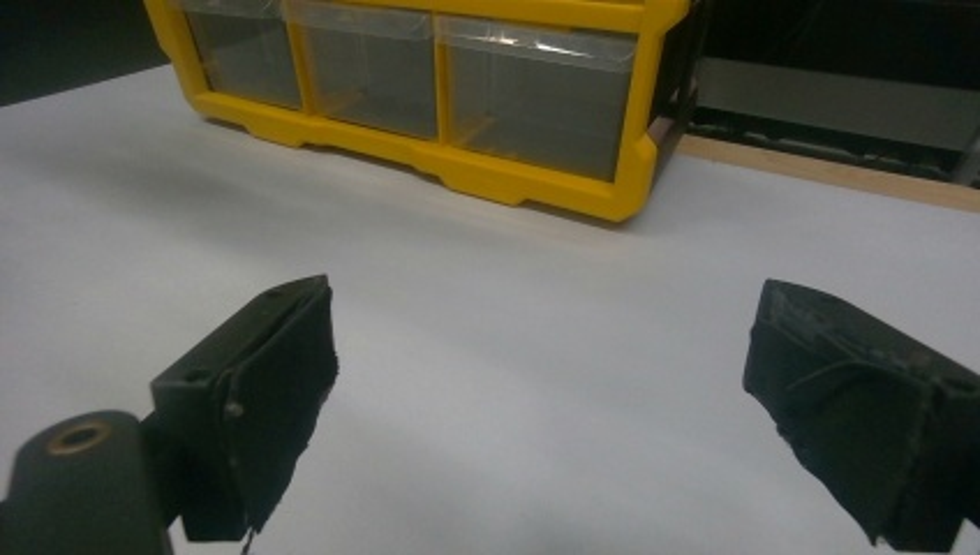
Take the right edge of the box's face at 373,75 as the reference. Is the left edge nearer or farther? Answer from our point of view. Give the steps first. Normal (right, down, forward): x=-0.48, y=0.56, z=-0.67
Result: farther
